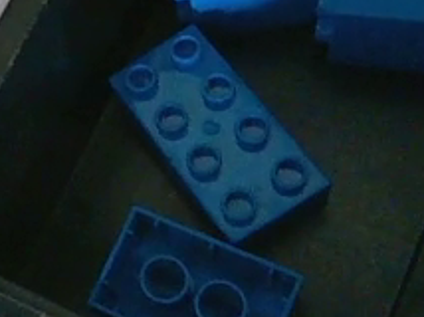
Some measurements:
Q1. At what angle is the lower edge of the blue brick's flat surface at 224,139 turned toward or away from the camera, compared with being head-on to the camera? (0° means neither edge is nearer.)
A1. 19 deg toward

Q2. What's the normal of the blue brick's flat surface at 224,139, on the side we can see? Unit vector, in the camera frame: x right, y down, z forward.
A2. x=-0.05, y=-0.31, z=-0.95

